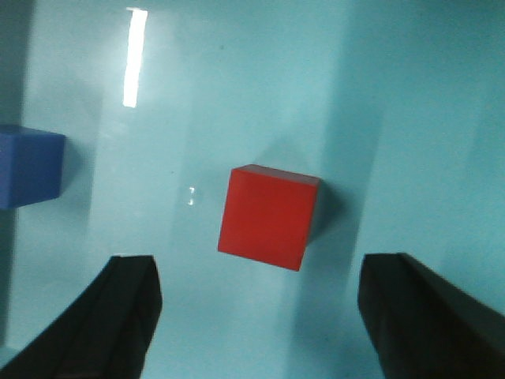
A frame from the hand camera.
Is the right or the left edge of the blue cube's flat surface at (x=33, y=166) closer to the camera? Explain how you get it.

Normal (right, down, forward): (0.97, 0.16, -0.16)
Result: Left.

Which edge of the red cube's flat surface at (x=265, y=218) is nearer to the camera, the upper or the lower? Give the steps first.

Normal (right, down, forward): (-0.20, 0.09, -0.98)
Result: Upper.

